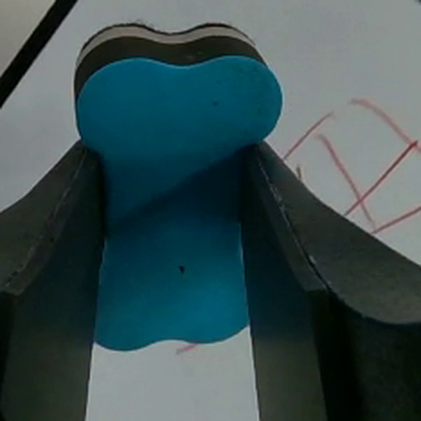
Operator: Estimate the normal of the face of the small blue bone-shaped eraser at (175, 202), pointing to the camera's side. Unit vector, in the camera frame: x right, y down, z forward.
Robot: (0.17, 0.54, -0.83)
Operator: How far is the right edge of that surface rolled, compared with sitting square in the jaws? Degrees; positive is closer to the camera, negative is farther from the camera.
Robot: -8
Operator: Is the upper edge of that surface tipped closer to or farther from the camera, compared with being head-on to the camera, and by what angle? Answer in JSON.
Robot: {"direction": "closer", "degrees": 32}
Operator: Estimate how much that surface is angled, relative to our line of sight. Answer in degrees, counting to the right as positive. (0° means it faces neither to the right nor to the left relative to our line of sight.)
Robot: 9
